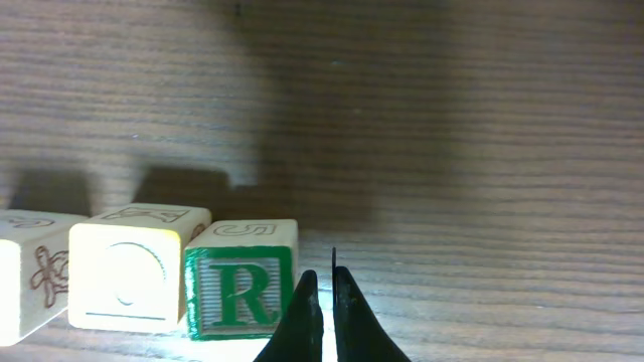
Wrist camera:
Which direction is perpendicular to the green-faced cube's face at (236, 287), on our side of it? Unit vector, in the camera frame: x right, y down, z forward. (0.05, 0.08, -1.00)
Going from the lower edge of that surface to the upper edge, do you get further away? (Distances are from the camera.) Nope
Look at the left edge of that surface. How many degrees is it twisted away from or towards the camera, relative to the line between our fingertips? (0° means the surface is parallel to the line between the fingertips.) 3° towards
